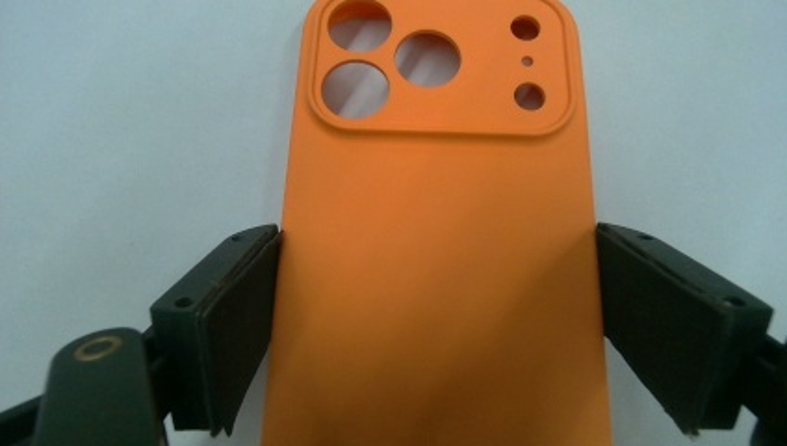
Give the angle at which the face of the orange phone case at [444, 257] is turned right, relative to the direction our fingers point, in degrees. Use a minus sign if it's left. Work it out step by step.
Normal (right, down, forward): x=0.00, y=-0.19, z=-0.98
Fingers: x=0.00, y=-0.30, z=0.95
Result: 0
